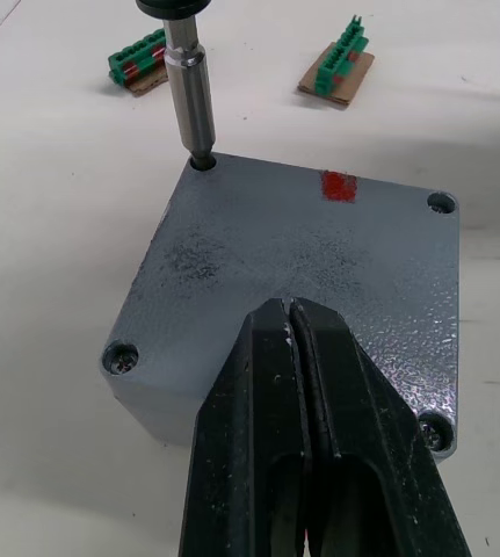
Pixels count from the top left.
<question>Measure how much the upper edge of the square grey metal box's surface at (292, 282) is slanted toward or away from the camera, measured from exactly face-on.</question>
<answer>31° away.</answer>
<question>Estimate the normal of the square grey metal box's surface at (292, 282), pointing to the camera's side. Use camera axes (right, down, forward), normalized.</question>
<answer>x=0.04, y=-0.52, z=-0.85</answer>
